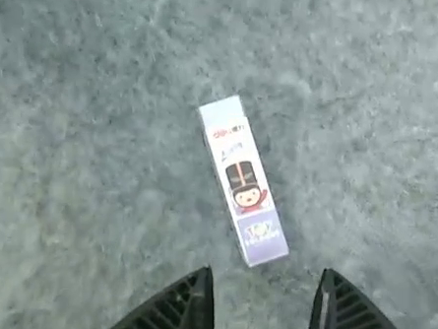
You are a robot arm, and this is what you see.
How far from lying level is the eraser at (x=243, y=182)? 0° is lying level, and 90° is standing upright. 0 degrees
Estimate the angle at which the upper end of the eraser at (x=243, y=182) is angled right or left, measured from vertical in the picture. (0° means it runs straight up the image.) left by 18 degrees
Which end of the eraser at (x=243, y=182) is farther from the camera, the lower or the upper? upper
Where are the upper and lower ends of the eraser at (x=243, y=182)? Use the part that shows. (x=217, y=100) and (x=268, y=261)
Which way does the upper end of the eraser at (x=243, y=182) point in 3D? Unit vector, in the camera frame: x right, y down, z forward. (-0.29, -0.94, 0.19)
